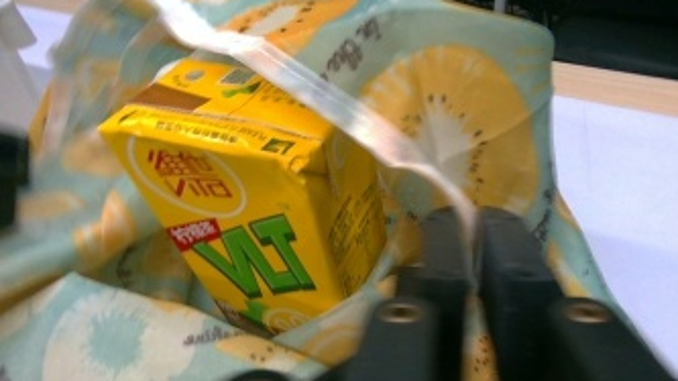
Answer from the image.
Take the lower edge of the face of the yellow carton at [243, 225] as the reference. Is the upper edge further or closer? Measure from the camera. closer
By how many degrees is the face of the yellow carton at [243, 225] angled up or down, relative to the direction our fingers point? 23 degrees down
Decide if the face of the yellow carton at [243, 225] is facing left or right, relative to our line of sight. left
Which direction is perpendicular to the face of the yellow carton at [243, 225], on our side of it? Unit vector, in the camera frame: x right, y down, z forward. x=-0.42, y=0.59, z=-0.69
